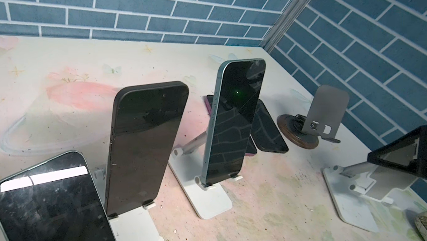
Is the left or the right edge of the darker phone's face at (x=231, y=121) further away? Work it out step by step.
Normal (right, down, forward): [0.71, 0.30, -0.64]
Result: Right
